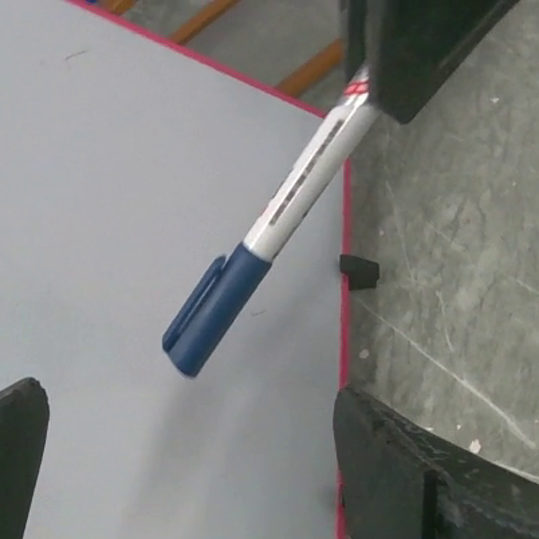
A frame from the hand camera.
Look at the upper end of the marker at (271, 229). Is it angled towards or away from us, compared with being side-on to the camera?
Towards.
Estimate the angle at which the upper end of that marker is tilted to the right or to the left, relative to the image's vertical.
36° right.
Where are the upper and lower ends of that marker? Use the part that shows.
(381, 77) and (172, 366)
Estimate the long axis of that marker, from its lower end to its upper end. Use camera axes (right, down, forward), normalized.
x=0.58, y=-0.79, z=-0.19
